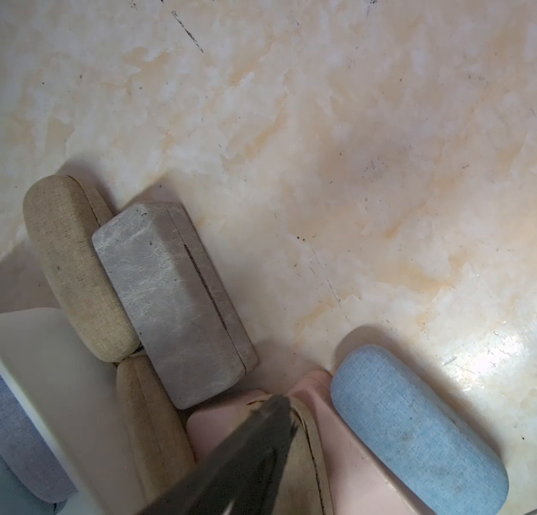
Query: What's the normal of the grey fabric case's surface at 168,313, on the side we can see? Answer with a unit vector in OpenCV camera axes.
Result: x=-0.59, y=0.12, z=-0.80
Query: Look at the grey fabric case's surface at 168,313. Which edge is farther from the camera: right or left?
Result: left
